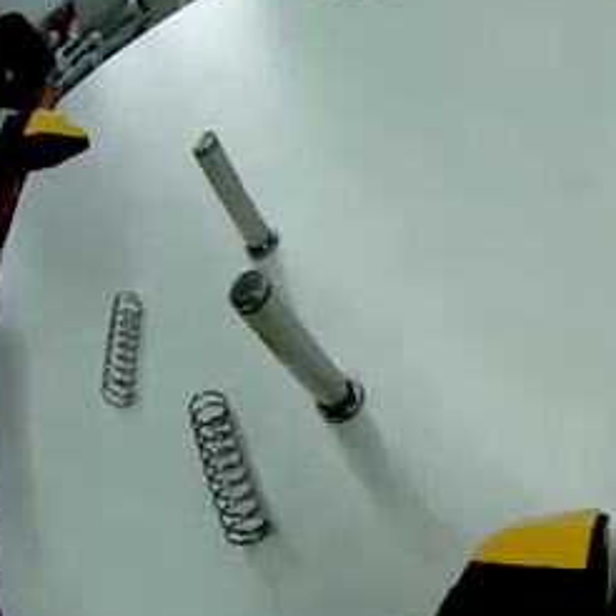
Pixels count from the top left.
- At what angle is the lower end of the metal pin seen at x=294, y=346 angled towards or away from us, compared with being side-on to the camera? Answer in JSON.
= {"direction": "away", "degrees": 47}
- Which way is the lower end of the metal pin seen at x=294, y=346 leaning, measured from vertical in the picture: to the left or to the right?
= Right.
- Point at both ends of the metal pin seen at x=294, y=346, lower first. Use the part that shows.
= x=353, y=414 and x=240, y=275
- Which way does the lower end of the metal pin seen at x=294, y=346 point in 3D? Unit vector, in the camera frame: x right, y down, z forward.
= [0.43, 0.58, 0.69]
